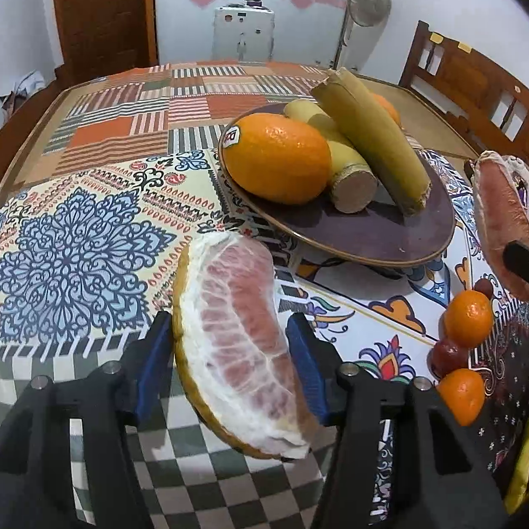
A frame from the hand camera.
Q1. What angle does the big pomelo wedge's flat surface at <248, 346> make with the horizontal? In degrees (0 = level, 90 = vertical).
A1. 21°.

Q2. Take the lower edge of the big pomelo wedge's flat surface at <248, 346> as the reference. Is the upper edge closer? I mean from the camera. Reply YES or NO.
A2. NO

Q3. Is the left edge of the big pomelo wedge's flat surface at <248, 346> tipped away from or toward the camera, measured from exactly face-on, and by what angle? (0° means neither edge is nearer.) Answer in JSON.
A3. {"direction": "toward", "degrees": 26}

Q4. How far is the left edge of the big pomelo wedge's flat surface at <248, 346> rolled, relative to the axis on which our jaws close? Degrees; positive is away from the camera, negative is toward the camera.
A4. -20

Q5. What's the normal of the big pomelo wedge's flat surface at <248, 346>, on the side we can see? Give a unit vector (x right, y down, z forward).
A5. (0.45, -0.57, -0.69)

